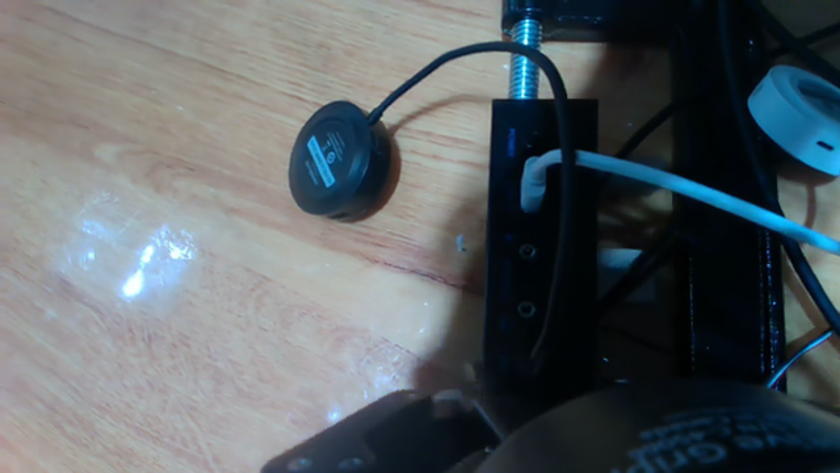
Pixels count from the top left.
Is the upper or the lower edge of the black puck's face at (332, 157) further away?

the upper edge

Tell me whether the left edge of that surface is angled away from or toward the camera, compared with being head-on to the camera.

away from the camera

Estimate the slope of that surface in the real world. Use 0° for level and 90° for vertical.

26 deg

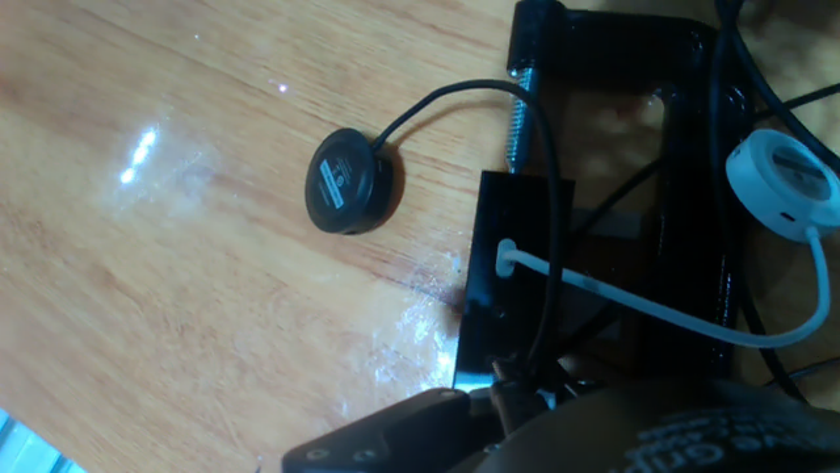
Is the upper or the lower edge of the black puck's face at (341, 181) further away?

the upper edge

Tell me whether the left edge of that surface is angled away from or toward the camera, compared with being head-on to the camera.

away from the camera

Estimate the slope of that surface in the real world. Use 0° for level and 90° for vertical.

25 deg

